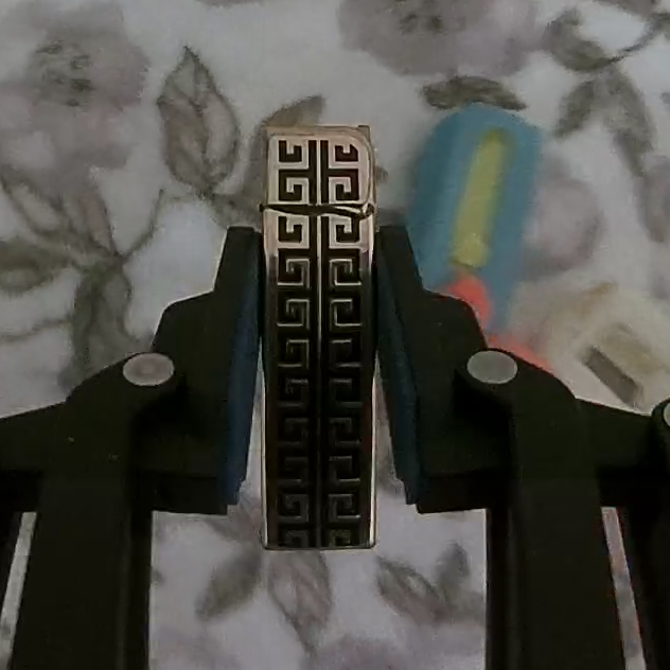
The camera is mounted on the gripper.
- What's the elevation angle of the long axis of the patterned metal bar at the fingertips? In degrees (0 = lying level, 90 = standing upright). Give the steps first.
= Ends: upper [316, 126]; lower [322, 548]
Axis, lower to upper (right, down, forward): x=-0.02, y=-0.99, z=-0.14
Up: x=0.13, y=-0.02, z=-0.99
Result: 9°
